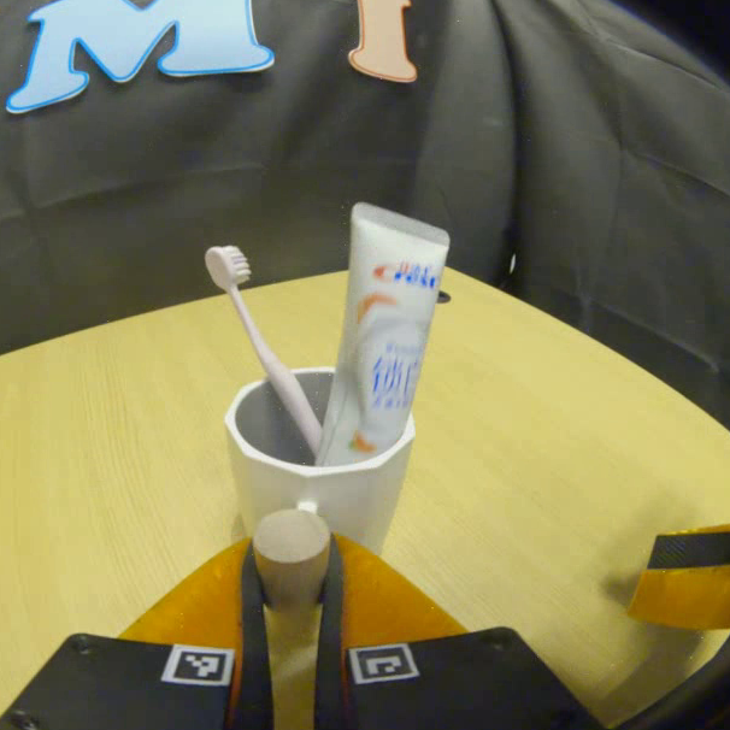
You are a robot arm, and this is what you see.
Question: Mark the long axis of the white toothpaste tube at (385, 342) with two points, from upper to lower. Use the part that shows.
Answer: (411, 210) and (349, 472)

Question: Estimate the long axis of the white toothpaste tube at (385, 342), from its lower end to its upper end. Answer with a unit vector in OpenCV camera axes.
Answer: [0.20, -0.94, -0.27]

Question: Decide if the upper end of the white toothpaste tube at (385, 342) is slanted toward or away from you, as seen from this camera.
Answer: Toward.

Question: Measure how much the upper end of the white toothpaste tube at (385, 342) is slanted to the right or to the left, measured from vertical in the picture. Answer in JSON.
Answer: {"direction": "right", "degrees": 13}

